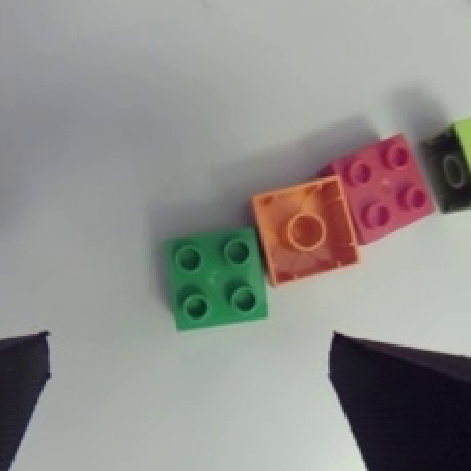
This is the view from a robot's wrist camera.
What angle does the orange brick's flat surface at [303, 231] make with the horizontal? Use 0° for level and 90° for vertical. 5°
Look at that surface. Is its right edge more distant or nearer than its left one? more distant
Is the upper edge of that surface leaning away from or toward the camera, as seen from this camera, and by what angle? 7° away from the camera
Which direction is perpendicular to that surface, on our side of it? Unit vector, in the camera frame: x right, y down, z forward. [0.11, -0.10, -0.99]
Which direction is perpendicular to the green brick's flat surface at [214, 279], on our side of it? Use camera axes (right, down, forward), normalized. [0.06, -0.03, -1.00]
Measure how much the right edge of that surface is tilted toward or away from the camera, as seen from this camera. 1° away from the camera
